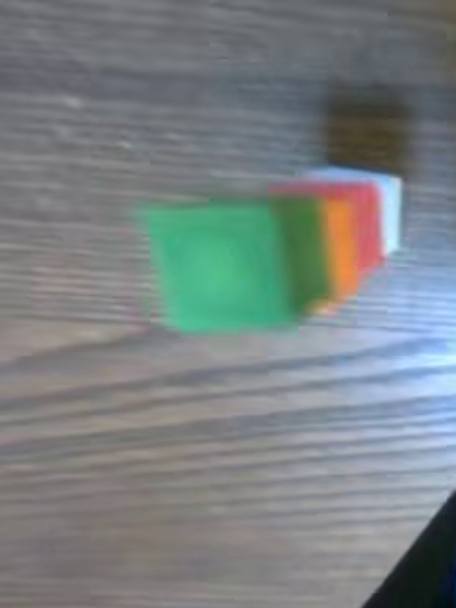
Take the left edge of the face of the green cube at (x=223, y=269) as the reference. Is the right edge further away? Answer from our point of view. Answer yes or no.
No
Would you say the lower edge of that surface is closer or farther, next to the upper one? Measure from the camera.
Farther
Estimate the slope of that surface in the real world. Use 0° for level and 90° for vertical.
4°
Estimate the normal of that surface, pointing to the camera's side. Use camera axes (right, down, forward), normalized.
[-0.38, 0.26, -0.89]
